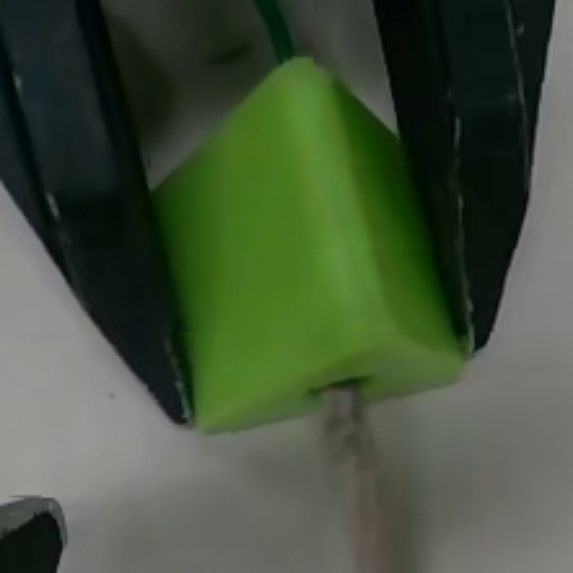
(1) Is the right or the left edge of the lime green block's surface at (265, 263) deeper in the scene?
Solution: the left edge
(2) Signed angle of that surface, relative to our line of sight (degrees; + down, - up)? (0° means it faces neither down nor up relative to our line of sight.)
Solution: -2
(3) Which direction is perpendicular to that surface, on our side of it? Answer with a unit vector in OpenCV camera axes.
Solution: [-0.73, 0.00, -0.69]
